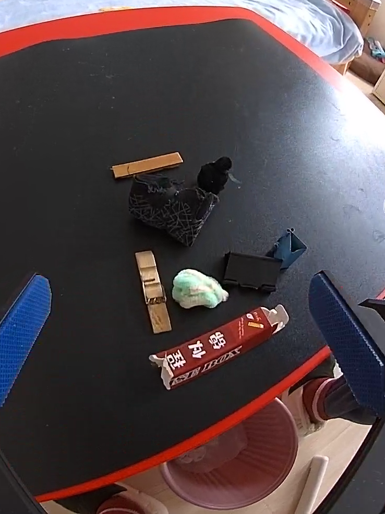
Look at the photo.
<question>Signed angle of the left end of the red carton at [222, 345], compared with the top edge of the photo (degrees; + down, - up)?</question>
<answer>27</answer>
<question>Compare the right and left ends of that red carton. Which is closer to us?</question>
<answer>The left end</answer>
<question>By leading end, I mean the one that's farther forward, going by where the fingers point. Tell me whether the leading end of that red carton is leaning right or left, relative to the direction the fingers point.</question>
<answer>Right</answer>
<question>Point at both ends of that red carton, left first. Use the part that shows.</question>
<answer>[157, 375] and [285, 310]</answer>
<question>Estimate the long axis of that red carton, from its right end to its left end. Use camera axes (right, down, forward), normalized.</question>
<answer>[-0.87, 0.34, -0.35]</answer>
